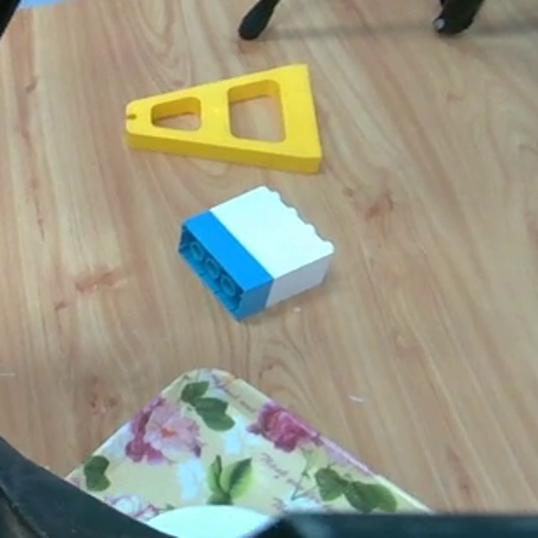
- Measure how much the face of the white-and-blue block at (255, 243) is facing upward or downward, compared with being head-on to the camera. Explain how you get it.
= Normal (right, down, forward): (0.17, -0.61, -0.77)
Result: Upward by 40 degrees
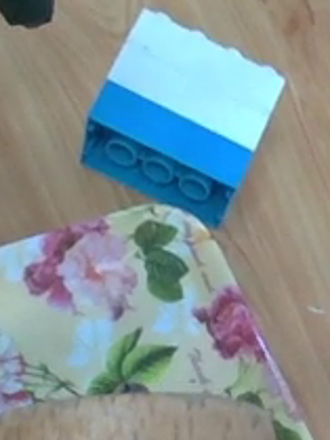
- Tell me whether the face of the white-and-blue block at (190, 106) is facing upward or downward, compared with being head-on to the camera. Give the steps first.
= Normal (right, down, forward): (0.18, -0.51, -0.84)
Result: Upward
